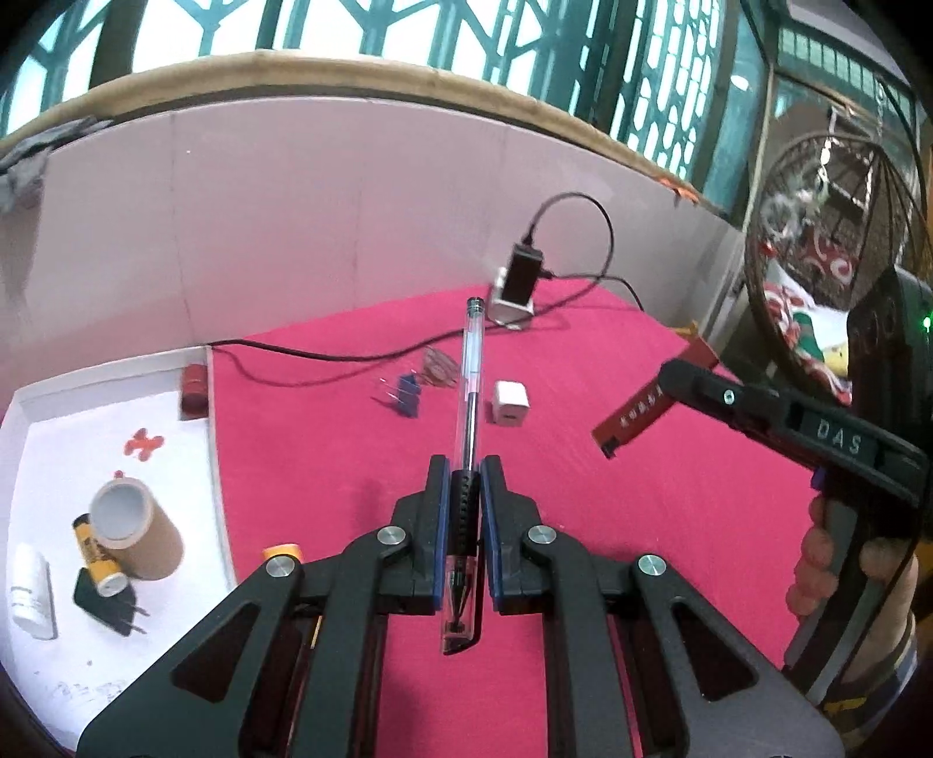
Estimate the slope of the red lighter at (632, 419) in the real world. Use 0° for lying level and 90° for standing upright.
60°
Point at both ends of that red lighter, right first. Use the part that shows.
(665, 389) and (598, 447)
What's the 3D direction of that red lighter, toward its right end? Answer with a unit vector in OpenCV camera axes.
(0.64, -0.66, -0.39)
